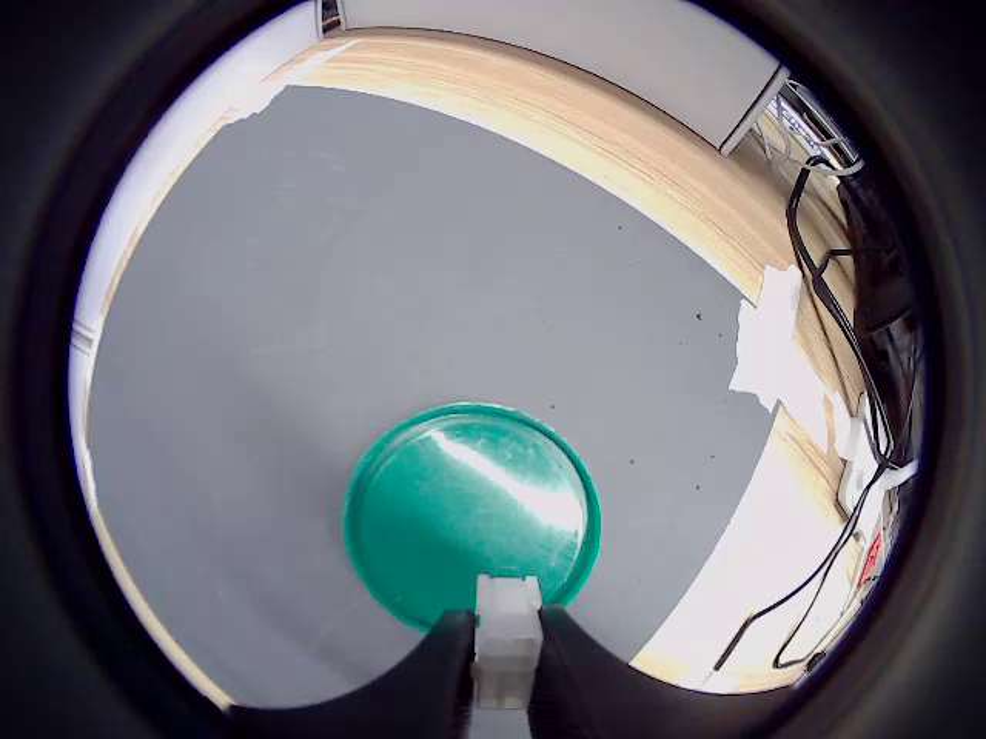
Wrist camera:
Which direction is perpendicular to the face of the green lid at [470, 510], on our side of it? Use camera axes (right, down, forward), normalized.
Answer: [0.04, -0.20, -0.98]
